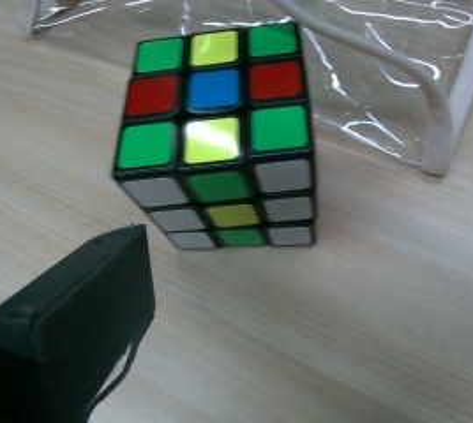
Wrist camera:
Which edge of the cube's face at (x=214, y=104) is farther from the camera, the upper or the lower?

upper

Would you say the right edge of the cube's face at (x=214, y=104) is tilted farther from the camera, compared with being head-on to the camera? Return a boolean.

false

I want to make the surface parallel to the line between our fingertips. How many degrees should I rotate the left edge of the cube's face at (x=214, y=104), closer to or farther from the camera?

turn it closer to the camera by 5°

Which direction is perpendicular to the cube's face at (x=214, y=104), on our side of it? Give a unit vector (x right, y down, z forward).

x=-0.22, y=-0.45, z=-0.86

